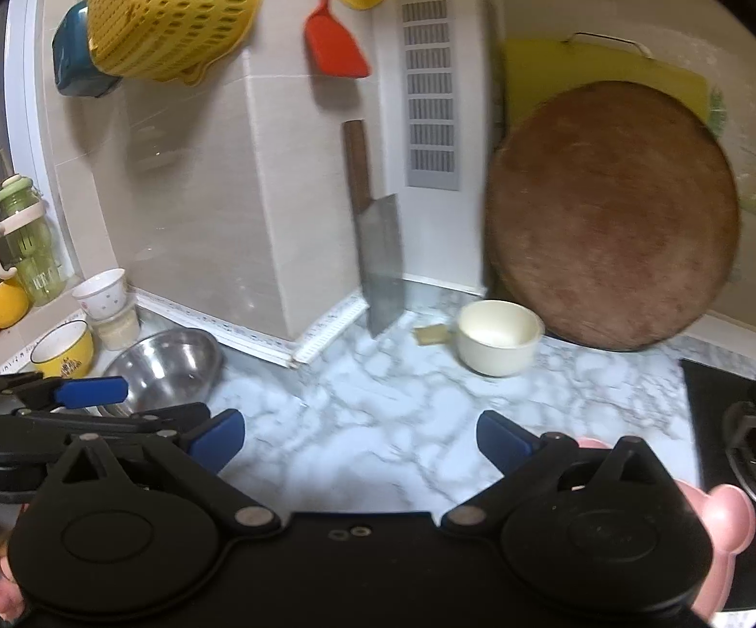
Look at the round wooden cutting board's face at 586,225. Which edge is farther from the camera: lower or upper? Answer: Lower.
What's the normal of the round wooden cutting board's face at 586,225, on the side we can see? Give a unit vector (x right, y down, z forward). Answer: (-0.38, 0.54, -0.75)
